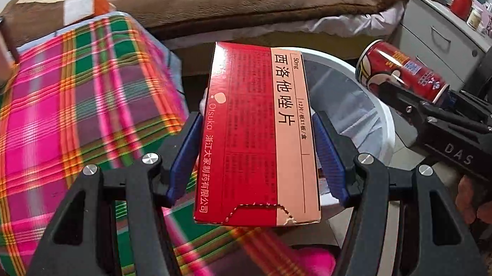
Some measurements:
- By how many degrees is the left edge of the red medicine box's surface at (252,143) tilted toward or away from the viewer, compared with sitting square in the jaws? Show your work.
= Normal (right, down, forward): [0.07, -0.34, -0.94]
Line between the fingertips: [1.00, 0.01, -0.03]
Result: 6 degrees toward
